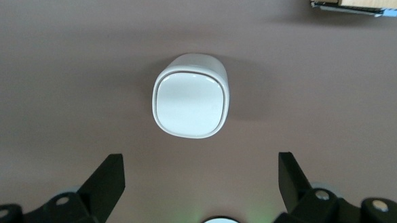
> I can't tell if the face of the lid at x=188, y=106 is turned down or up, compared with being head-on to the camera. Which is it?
Down
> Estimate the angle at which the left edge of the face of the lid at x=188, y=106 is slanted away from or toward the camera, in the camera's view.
Away by 7°
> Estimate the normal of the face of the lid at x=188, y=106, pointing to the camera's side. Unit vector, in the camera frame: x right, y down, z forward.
[-0.08, 0.41, -0.91]
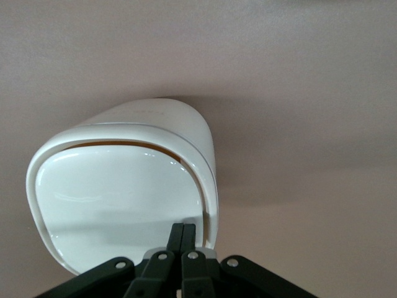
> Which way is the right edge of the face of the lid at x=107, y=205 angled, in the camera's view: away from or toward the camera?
Toward
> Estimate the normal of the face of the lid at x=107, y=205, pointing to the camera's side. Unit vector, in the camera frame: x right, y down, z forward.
[-0.07, 0.36, -0.93]
